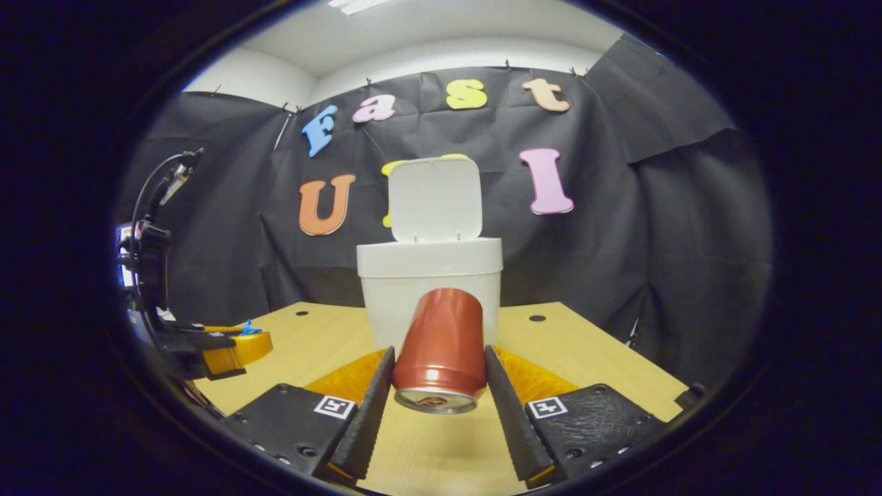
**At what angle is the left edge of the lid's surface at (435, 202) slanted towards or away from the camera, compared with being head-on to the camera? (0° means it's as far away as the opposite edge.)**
5° away.

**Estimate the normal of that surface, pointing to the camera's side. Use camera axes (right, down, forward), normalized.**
x=-0.07, y=0.11, z=-0.99

